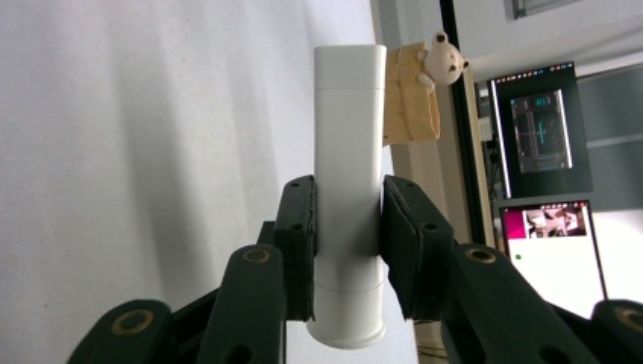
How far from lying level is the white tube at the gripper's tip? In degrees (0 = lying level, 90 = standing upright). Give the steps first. Ends: lower (349, 348); upper (348, 46)
Axis, upper to lower (right, down, forward): [0.02, 0.98, 0.19]
Up: [0.89, -0.13, -0.44]
Result: 11°
